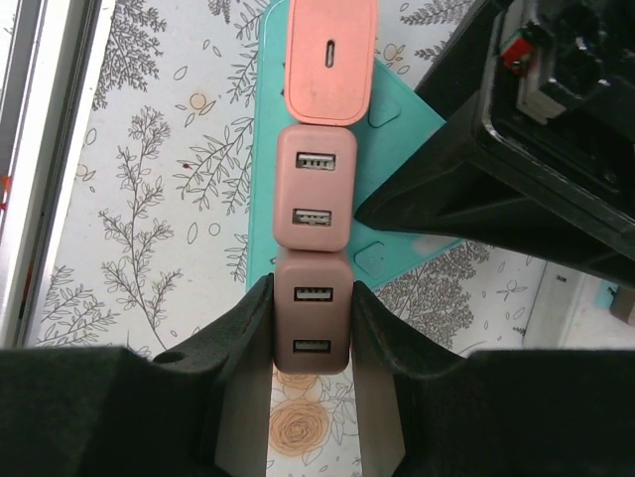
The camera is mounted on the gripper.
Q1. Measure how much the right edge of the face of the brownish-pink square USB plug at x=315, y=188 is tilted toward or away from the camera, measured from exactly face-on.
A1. Away from the camera by 3°

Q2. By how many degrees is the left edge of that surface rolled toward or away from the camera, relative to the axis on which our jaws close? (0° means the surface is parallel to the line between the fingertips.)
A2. Toward the camera by 4°

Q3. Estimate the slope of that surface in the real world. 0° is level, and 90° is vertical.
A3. 9°

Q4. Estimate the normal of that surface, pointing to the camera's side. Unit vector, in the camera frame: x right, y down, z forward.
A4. [0.06, 0.15, -0.99]

